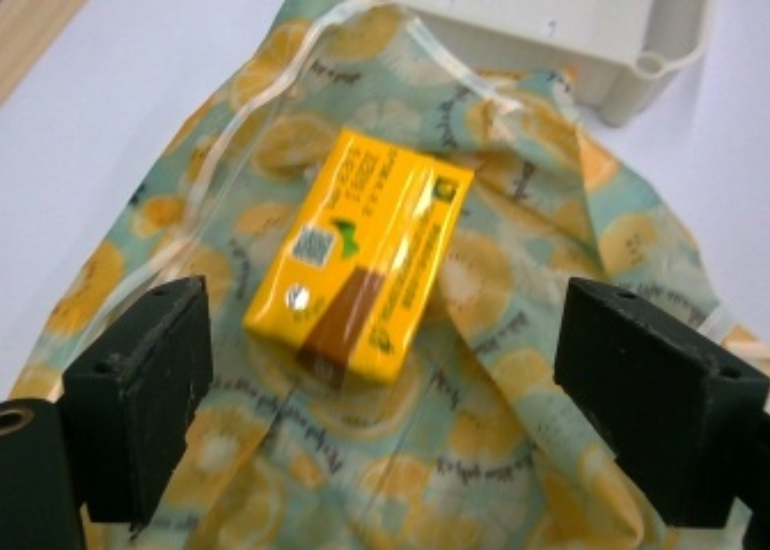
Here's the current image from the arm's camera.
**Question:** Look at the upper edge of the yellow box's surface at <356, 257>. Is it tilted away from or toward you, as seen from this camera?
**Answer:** away

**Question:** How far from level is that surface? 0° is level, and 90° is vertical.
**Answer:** 3°

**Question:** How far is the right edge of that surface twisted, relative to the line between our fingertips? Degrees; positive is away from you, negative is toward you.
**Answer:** -1

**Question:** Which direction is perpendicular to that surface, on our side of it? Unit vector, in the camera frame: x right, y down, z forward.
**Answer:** (0.06, -0.35, -0.94)

